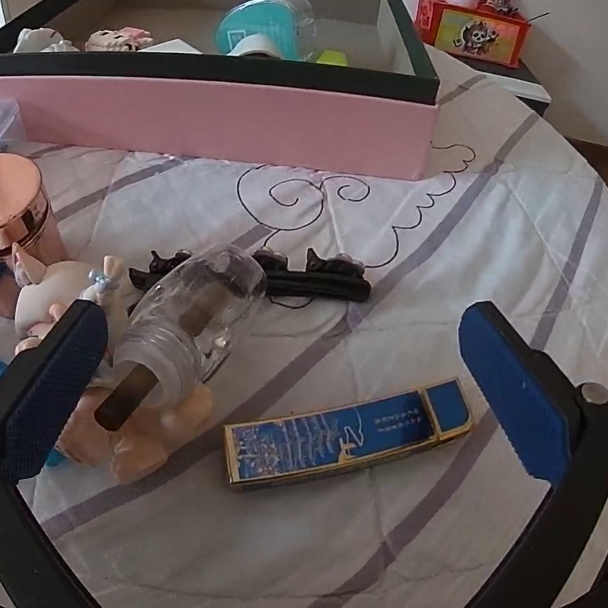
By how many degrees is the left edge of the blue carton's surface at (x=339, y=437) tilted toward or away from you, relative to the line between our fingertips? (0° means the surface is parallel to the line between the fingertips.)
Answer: 1 degree toward me.
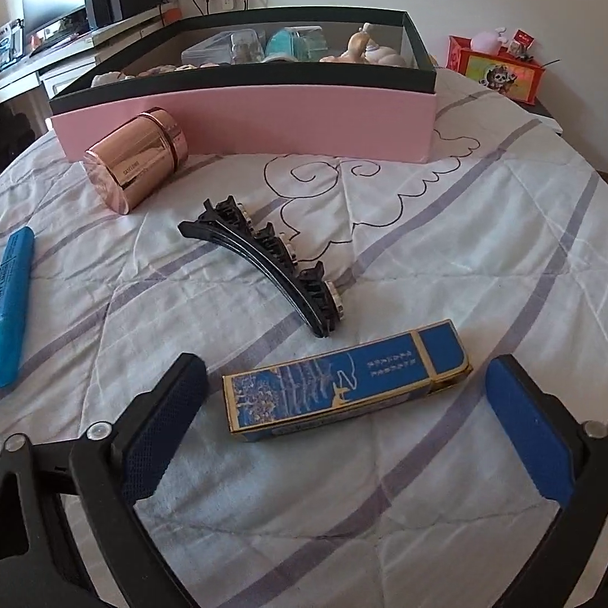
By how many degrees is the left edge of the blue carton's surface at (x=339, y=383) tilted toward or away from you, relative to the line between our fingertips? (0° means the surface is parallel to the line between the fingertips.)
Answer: 0 degrees.
